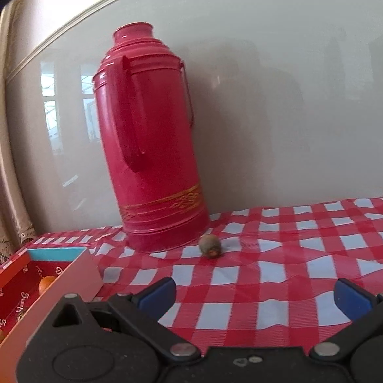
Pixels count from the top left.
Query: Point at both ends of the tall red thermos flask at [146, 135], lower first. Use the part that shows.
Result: [172, 248] and [136, 22]
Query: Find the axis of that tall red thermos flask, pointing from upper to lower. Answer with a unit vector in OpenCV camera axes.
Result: (0.18, 0.93, 0.32)
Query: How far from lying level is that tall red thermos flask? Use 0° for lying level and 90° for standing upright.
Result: 86 degrees
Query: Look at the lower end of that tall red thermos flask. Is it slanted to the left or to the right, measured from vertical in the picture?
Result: right
